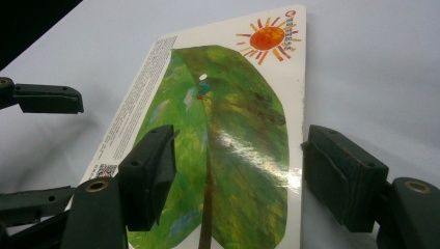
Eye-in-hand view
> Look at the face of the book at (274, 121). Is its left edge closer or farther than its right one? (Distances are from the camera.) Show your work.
Normal (right, down, forward): x=-0.35, y=-0.51, z=-0.79
Result: Farther
